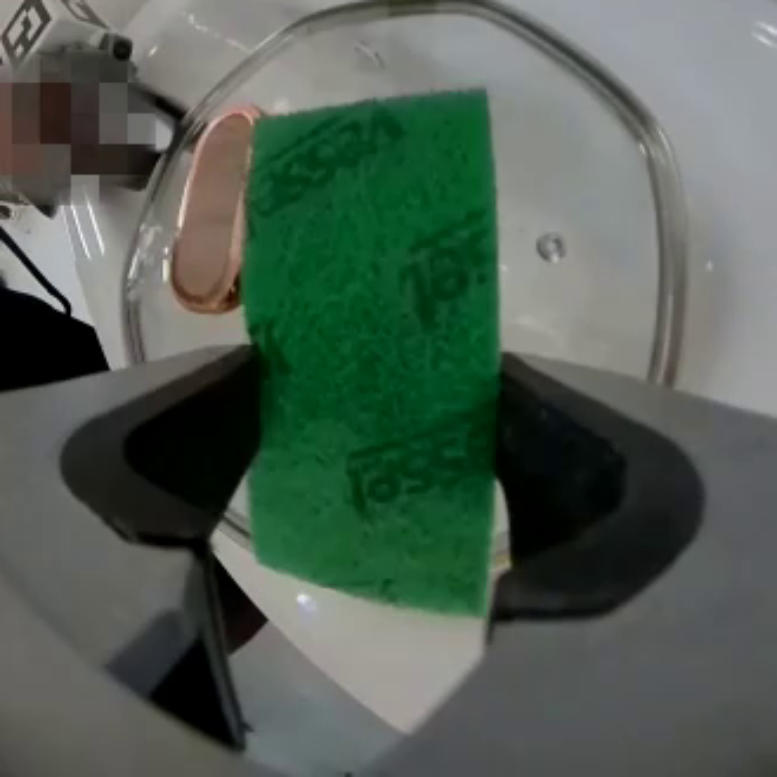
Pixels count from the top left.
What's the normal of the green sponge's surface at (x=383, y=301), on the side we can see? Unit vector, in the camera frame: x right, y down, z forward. [-0.15, 0.36, -0.92]
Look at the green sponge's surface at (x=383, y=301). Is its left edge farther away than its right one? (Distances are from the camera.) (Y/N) Y
